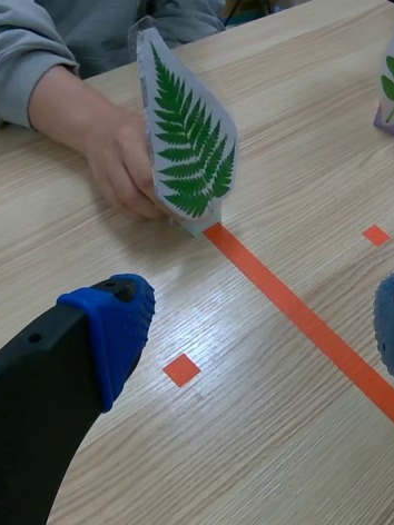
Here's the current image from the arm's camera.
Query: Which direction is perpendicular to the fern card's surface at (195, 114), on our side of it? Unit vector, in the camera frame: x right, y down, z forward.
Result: (0.42, 0.44, -0.79)
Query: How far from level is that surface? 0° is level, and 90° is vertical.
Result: 70 degrees
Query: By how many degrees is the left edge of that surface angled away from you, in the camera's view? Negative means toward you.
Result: -25
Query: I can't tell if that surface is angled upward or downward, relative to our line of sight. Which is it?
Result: down
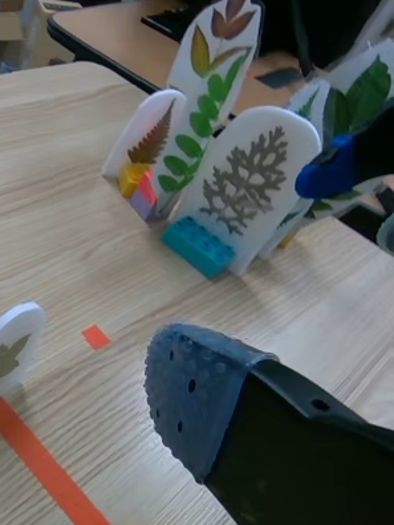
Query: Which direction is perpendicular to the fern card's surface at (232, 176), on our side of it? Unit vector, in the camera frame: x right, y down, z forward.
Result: (-0.49, 0.39, -0.78)
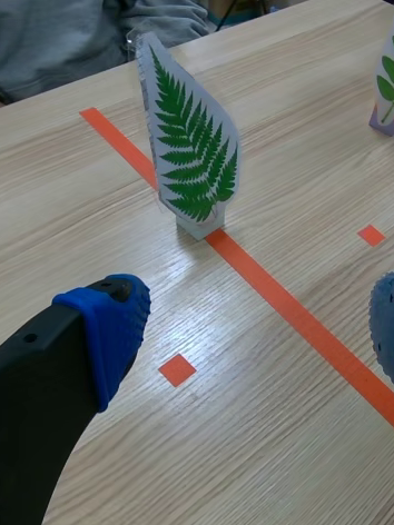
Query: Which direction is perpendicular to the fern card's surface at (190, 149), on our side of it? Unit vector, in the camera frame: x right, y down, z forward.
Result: (0.53, 0.37, -0.76)
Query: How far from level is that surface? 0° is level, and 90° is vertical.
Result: 69 degrees
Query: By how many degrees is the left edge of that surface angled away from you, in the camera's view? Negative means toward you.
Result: -32
